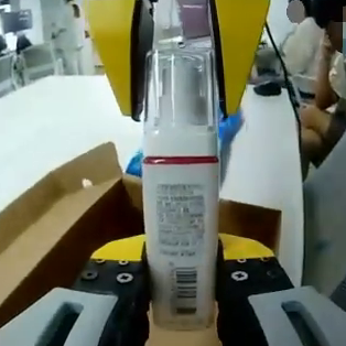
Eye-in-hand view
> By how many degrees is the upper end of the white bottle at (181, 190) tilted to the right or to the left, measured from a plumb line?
1° right
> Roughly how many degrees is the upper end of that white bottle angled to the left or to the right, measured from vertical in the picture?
2° left
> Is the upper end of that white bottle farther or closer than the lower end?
Closer
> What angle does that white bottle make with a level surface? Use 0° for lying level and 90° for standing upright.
58°
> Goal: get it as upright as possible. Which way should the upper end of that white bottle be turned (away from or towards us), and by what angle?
Turn it 32° towards us
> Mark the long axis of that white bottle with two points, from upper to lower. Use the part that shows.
(177, 49) and (186, 328)
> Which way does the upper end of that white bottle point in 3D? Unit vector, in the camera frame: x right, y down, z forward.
(-0.03, -0.99, -0.11)
